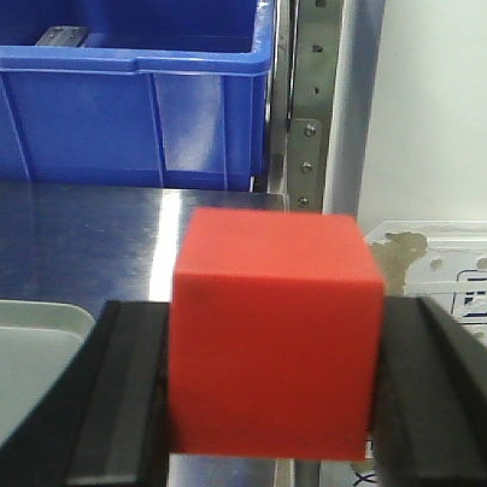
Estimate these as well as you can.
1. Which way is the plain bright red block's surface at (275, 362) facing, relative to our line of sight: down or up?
Down
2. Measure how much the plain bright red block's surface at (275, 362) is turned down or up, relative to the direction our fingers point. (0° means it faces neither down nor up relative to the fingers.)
2° down
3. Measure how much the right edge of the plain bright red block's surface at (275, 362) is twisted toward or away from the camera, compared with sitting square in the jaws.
4° away
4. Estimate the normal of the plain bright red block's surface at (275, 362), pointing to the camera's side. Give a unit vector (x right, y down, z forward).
(0.04, 0.49, -0.87)
